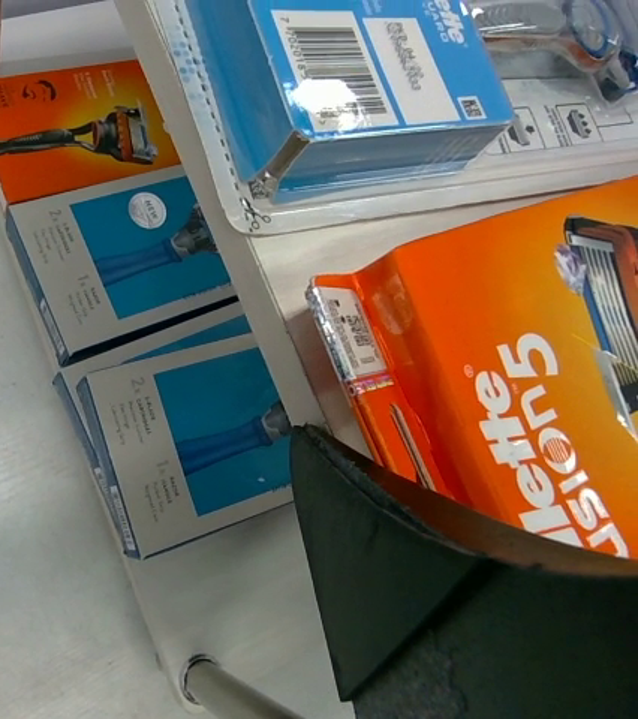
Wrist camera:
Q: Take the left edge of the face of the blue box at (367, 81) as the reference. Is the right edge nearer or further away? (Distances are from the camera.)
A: further away
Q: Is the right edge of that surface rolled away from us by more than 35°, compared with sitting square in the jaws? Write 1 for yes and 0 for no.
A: 0
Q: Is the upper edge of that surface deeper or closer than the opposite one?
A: deeper
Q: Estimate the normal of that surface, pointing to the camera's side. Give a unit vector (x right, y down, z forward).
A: x=0.52, y=-0.25, z=-0.82
